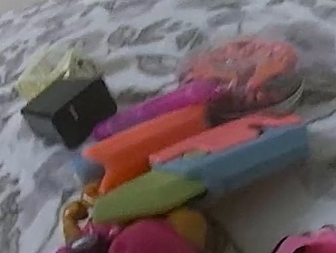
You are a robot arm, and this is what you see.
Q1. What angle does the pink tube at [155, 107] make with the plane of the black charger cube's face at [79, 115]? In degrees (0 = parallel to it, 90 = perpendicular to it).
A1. 64°.

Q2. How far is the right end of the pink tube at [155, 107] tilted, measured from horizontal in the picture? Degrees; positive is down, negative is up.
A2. -22

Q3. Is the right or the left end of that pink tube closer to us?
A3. Right.

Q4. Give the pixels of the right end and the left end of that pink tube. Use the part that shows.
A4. [220, 84] and [91, 135]

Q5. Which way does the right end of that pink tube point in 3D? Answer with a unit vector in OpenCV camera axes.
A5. [0.76, -0.26, -0.60]

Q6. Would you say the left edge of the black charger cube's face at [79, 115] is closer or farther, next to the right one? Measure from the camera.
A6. Closer.

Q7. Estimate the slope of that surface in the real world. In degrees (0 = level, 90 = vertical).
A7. 84°.

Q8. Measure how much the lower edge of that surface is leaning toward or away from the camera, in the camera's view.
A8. Away by 7°.

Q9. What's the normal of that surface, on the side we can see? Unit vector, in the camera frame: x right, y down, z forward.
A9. [0.68, 0.17, -0.72]

